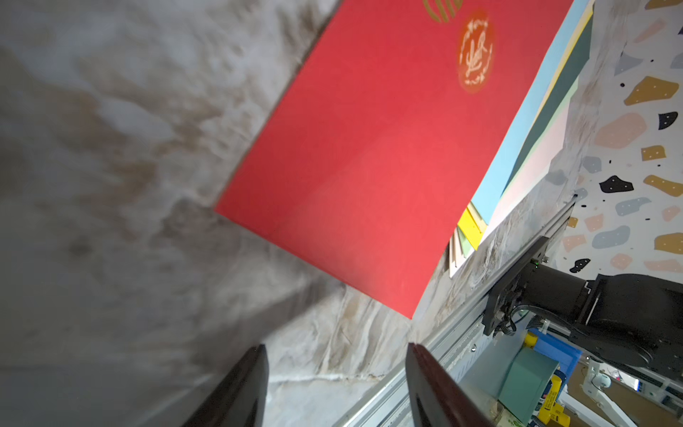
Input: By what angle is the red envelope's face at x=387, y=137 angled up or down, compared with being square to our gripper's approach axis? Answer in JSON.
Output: {"direction": "up", "degrees": 6}
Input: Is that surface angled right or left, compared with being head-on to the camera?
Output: Right.
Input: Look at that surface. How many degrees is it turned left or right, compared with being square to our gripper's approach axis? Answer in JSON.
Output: {"direction": "right", "degrees": 33}
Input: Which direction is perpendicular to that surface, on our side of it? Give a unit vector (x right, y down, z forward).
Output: [0.56, 0.27, -0.79]
